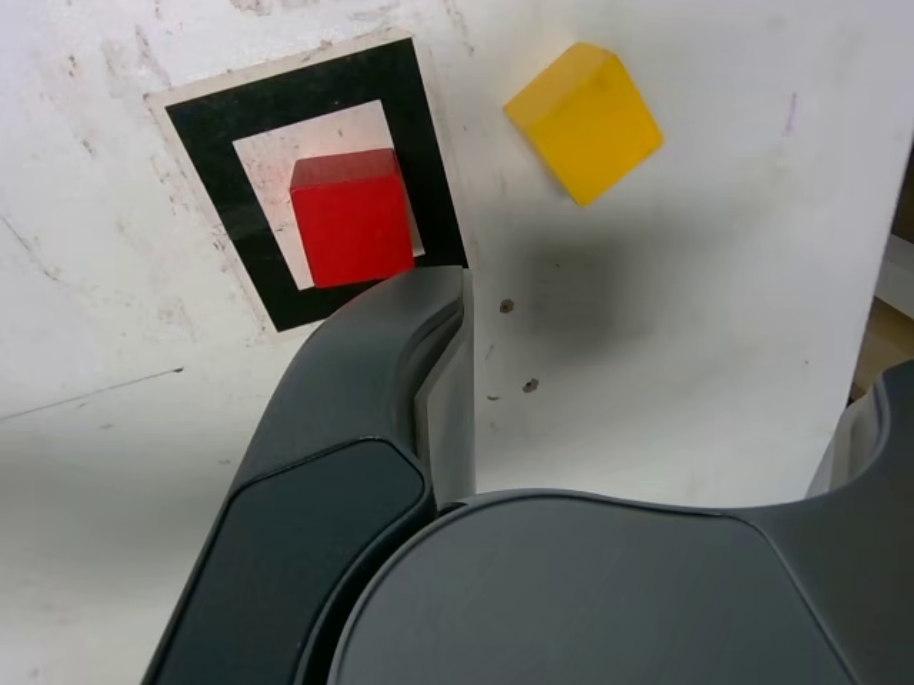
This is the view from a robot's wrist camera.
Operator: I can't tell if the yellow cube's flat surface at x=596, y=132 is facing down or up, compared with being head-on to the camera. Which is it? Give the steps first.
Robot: Normal (right, down, forward): x=0.16, y=0.52, z=-0.84
Result: down
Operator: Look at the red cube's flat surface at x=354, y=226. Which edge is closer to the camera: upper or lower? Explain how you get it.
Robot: Normal (right, down, forward): x=0.18, y=0.54, z=-0.82
Result: the upper edge
